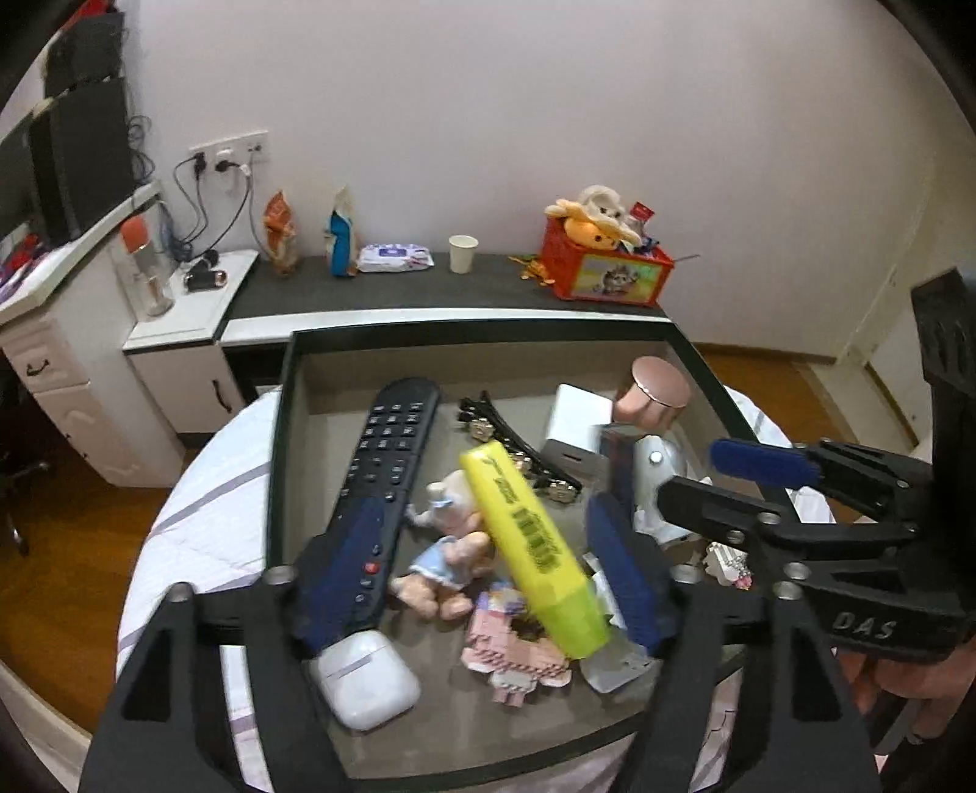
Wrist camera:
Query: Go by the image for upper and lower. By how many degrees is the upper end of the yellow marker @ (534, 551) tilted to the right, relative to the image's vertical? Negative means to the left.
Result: -29
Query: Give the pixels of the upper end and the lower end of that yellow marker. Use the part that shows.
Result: (477, 446) and (592, 653)
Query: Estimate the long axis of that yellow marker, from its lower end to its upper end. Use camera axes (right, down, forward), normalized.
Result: [-0.45, -0.76, 0.47]
